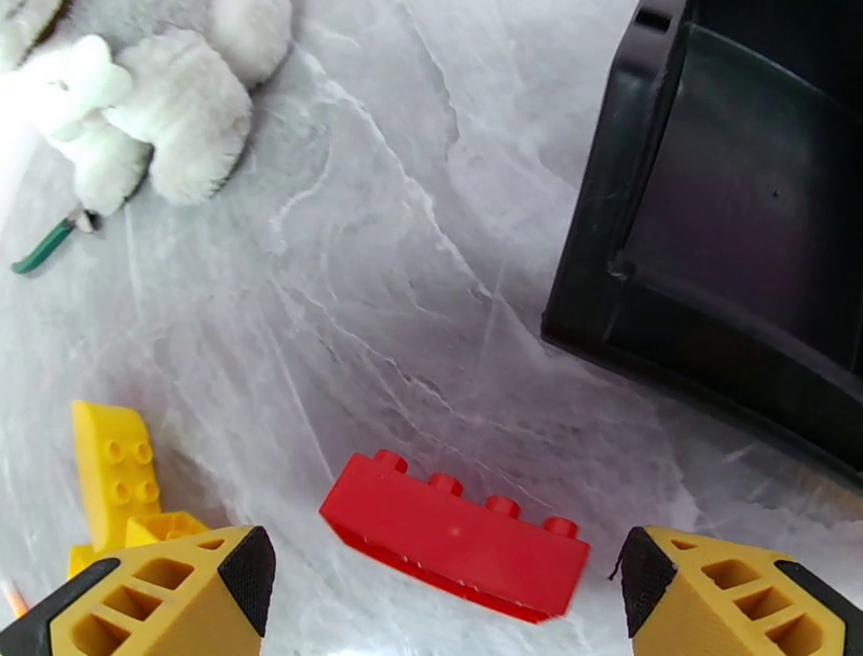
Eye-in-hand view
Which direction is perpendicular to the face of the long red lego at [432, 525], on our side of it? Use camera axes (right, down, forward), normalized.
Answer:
x=-0.04, y=-0.57, z=-0.82
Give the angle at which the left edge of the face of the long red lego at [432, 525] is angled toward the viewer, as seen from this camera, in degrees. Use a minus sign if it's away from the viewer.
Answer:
-3
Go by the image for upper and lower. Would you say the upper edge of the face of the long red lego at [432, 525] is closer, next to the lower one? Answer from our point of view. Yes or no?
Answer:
no
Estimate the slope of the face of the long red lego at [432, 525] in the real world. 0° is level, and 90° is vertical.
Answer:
24°
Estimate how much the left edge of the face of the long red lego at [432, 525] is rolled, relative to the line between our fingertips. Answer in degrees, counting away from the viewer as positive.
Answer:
1
